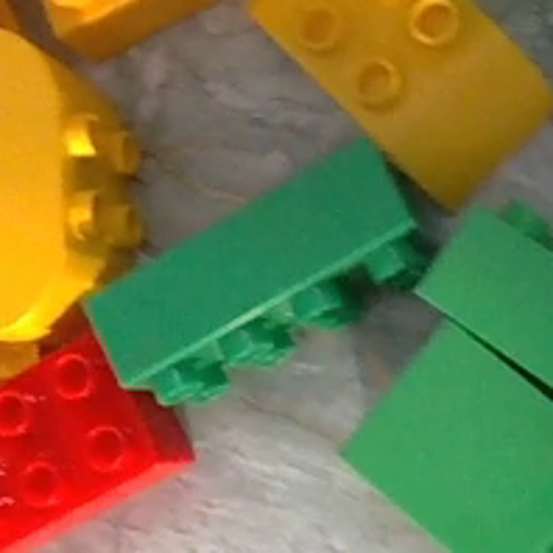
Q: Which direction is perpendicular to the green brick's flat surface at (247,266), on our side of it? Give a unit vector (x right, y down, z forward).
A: x=-0.30, y=-0.13, z=-0.94
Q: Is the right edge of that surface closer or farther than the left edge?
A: closer
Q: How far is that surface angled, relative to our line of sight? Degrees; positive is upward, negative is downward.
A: 9
